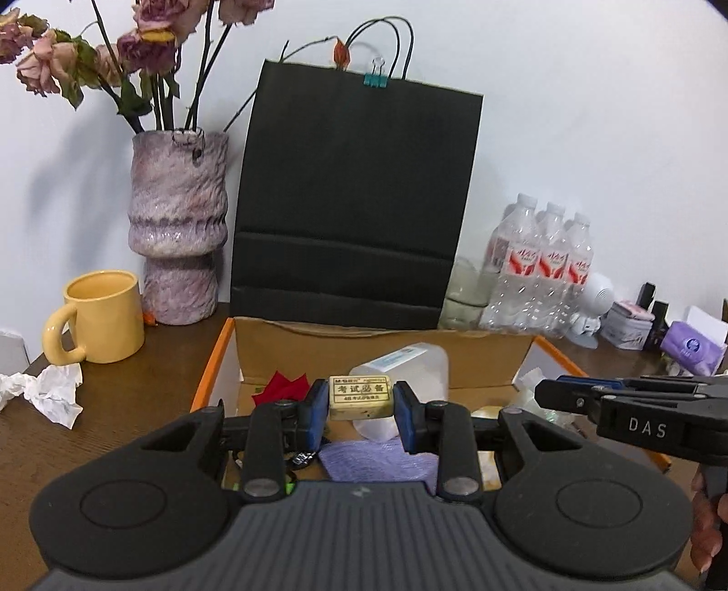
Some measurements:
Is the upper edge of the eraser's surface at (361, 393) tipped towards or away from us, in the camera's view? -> Away
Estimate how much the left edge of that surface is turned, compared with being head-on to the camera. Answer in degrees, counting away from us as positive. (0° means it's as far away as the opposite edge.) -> -5
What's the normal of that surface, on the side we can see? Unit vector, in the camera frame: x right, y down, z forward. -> [0.07, -0.79, -0.61]
